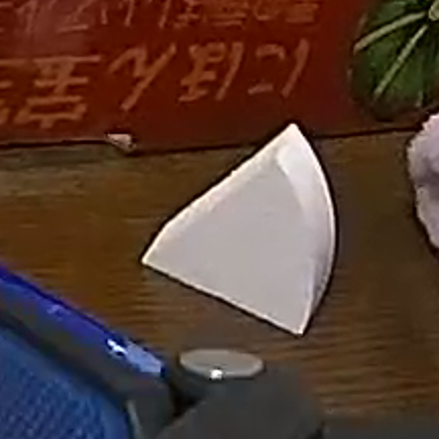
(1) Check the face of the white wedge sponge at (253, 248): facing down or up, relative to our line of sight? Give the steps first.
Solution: Normal (right, down, forward): x=-0.32, y=0.40, z=-0.86
Result: down
